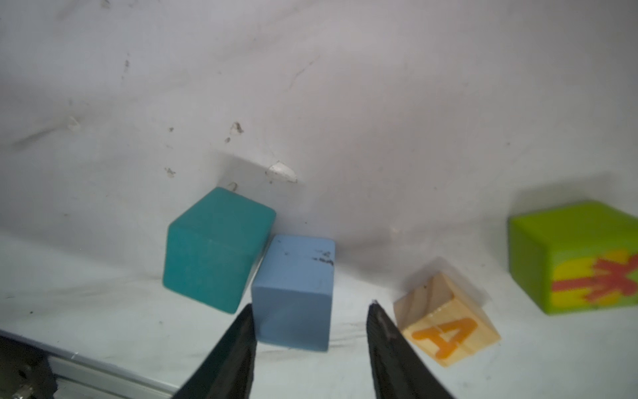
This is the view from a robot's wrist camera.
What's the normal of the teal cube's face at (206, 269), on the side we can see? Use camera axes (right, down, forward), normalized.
(-0.10, 0.40, -0.91)

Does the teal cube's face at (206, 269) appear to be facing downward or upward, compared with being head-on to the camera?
Down

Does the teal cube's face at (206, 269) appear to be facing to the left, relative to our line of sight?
Yep

